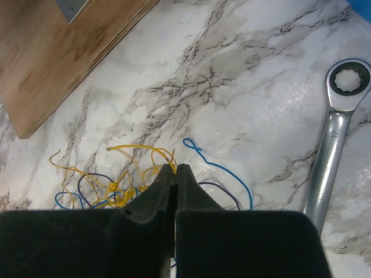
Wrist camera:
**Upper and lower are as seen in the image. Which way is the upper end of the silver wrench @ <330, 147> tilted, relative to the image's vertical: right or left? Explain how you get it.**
Ends: upper <354, 58>; lower <308, 230>
Result: Right.

